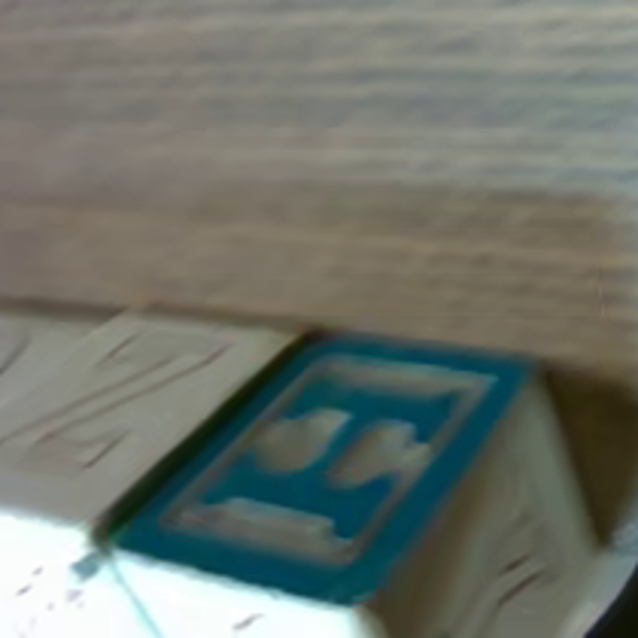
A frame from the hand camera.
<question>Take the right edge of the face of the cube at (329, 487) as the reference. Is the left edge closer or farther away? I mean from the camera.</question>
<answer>farther away</answer>
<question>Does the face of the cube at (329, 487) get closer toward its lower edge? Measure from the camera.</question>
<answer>yes</answer>
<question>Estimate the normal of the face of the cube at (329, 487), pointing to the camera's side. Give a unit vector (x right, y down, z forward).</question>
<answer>(-0.34, -0.77, -0.53)</answer>
